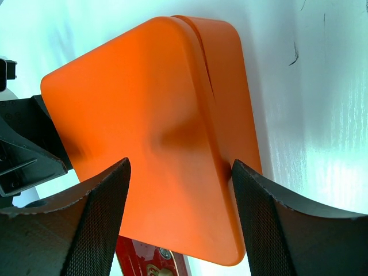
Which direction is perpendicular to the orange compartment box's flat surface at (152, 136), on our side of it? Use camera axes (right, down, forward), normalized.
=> (-0.54, 0.36, -0.76)
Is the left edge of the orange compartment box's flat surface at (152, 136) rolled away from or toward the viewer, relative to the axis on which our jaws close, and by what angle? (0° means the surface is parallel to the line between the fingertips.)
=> 32 deg away.
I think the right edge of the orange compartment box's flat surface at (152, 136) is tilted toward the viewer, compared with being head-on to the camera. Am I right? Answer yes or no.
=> Yes.
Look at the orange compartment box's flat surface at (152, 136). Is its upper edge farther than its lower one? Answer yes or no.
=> No.
